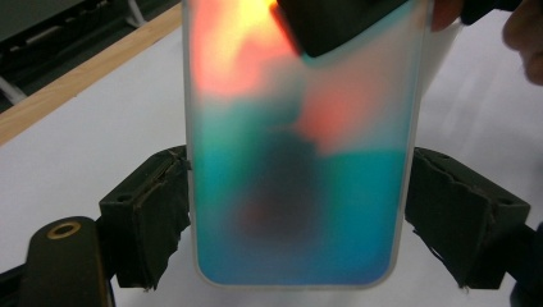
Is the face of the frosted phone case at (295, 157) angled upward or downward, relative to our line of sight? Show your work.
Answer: Normal (right, down, forward): x=-0.03, y=0.26, z=-0.97
Result: Down
